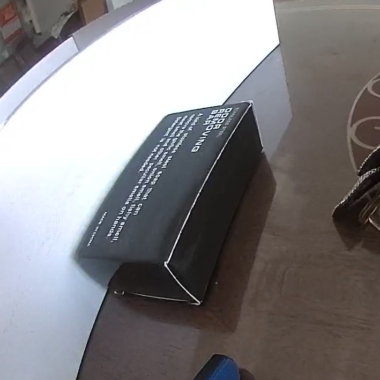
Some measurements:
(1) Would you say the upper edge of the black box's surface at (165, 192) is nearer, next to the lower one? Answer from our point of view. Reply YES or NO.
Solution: NO
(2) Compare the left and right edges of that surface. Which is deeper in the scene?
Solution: Left.
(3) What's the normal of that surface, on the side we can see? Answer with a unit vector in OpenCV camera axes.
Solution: [-0.42, -0.69, -0.59]
